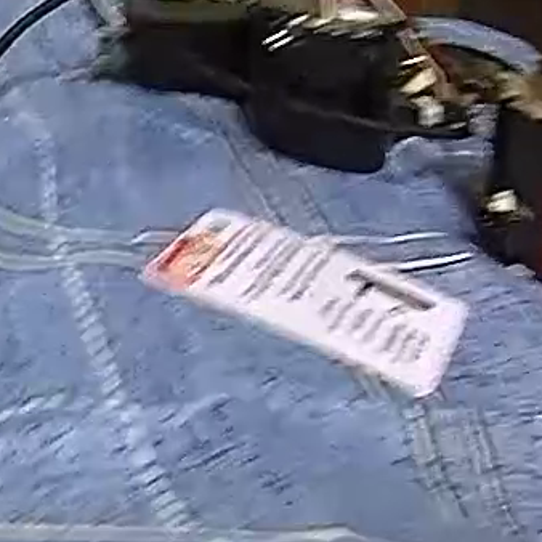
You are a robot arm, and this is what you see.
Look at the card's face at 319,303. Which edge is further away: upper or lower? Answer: upper
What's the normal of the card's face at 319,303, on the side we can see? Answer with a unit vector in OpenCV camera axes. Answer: (0.14, -0.87, -0.47)
